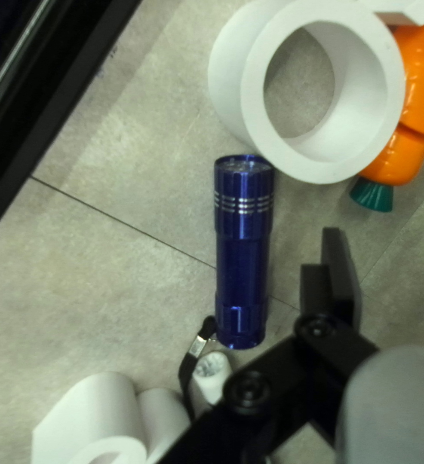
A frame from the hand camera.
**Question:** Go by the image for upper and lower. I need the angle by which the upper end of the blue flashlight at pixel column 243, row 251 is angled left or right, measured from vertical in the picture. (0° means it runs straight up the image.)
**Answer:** right by 2 degrees

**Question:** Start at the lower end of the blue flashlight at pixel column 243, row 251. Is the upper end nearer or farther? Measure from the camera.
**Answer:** nearer

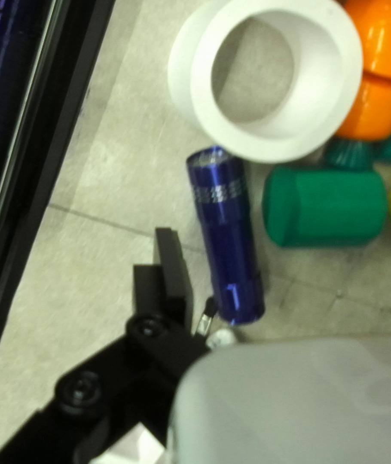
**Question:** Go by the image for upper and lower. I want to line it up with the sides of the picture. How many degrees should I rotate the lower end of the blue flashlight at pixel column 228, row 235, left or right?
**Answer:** turn it left by 10 degrees

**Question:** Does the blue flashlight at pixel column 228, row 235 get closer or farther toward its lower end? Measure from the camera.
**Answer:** farther

